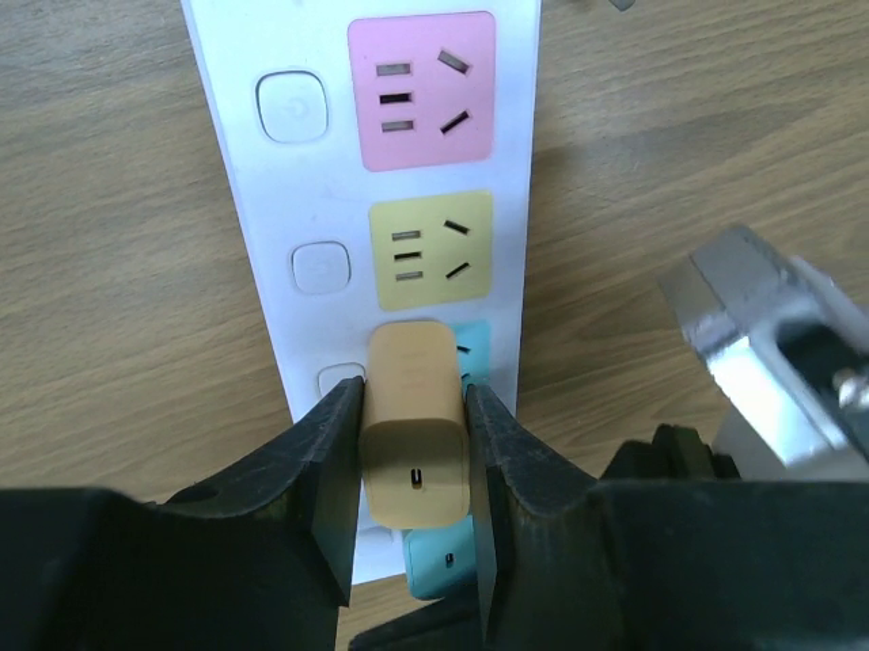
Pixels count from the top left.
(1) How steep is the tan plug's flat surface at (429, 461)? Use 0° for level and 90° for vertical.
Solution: 12 degrees
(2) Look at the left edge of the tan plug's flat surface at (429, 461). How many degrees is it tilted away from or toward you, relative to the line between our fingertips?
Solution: toward me by 4 degrees
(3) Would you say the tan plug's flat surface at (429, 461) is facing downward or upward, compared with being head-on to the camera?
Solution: downward
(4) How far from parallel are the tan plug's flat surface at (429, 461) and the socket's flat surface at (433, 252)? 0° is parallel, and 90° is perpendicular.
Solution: 11 degrees
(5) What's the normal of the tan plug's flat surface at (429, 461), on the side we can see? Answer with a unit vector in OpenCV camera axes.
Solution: x=0.06, y=0.44, z=-0.90
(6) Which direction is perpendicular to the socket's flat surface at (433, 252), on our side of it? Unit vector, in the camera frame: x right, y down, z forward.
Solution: x=0.16, y=0.57, z=-0.81
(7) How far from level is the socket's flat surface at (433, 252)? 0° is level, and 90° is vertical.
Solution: 4 degrees
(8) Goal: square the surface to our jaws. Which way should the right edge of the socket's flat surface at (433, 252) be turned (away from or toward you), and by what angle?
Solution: turn it toward me by 9 degrees
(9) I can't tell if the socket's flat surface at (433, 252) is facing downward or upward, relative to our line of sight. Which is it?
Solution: downward
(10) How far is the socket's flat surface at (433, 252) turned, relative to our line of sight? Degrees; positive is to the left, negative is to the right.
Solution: -10
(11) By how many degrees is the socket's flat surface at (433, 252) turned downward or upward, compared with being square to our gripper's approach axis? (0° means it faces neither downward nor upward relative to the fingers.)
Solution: upward by 15 degrees
